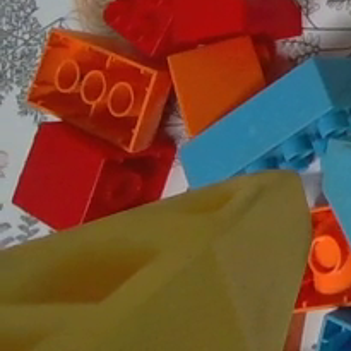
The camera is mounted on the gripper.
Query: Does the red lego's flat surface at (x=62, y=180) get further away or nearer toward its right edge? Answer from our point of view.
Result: Nearer
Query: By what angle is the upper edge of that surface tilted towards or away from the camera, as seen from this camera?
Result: Towards the camera by 7 degrees
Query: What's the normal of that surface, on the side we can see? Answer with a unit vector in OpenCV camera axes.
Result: (-0.74, 0.09, -0.67)
